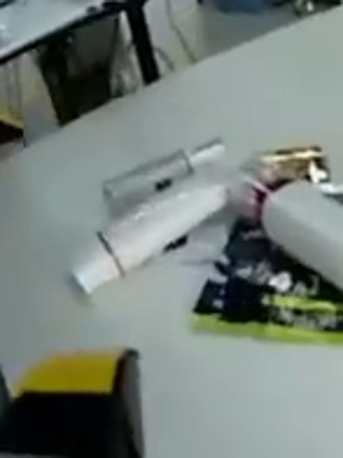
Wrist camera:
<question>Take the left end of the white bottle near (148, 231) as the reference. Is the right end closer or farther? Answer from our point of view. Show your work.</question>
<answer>Ends: right (224, 181); left (73, 282)
Axis, left to right (right, down, forward): x=0.82, y=-0.54, z=0.19
Result: farther</answer>
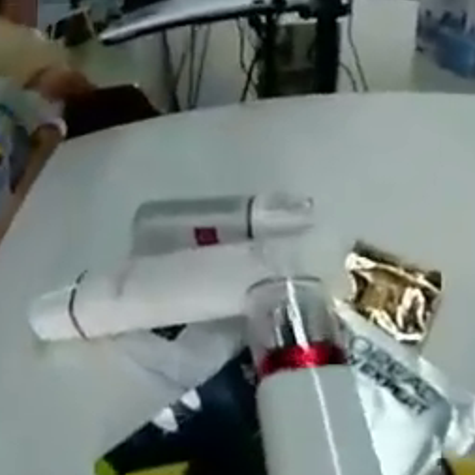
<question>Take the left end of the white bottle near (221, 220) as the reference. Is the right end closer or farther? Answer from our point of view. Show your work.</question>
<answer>Ends: right (313, 212); left (130, 231)
Axis, left to right (right, down, forward): x=0.98, y=-0.08, z=-0.19
Result: closer</answer>
